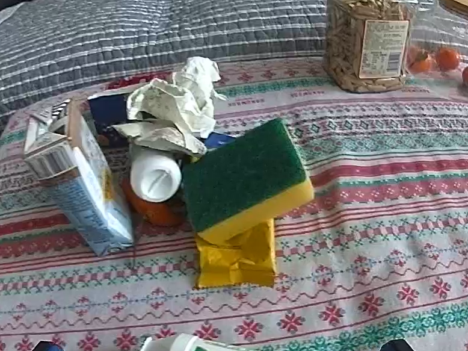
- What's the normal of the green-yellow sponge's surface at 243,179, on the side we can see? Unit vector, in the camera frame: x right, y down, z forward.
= [-0.42, -0.41, -0.81]
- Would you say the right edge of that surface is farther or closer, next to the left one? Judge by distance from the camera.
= closer
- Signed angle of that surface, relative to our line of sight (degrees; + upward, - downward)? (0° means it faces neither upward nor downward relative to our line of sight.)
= 26
